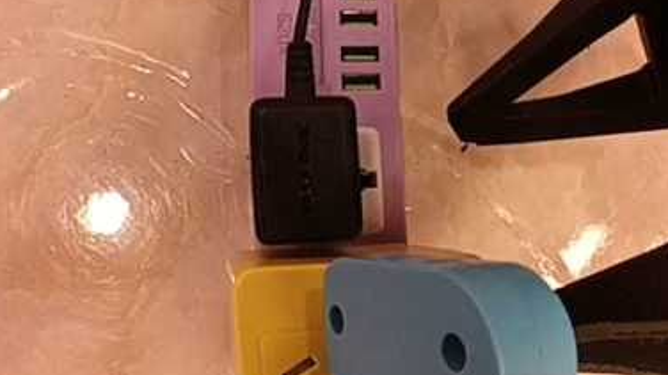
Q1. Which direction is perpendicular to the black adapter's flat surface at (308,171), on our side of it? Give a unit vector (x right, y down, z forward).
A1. (0.11, -0.01, -0.99)

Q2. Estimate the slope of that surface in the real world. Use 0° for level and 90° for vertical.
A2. 4 degrees

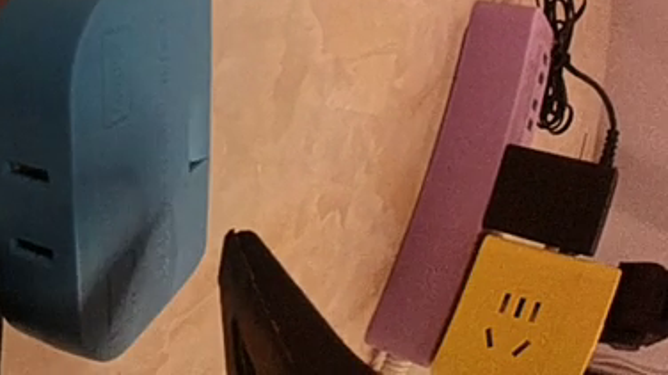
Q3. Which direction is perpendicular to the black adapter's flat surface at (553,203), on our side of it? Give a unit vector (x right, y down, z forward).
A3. (-0.44, -0.15, -0.89)

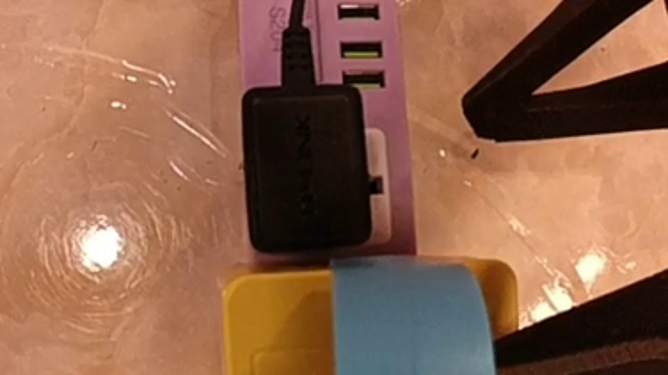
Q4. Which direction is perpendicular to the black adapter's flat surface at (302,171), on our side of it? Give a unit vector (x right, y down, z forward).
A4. (0.09, -0.06, -0.99)

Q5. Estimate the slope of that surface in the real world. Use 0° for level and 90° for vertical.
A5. 5 degrees

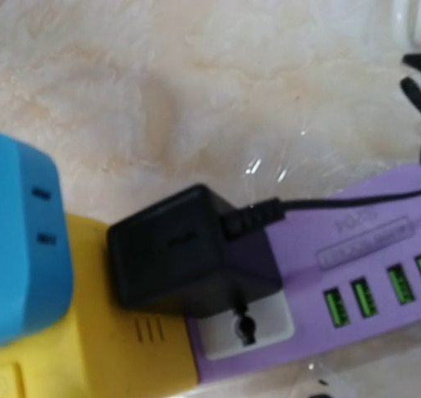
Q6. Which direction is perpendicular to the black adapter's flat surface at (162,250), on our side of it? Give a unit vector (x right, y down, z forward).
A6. (-0.42, -0.24, -0.88)

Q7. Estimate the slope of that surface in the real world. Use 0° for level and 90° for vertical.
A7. 3 degrees

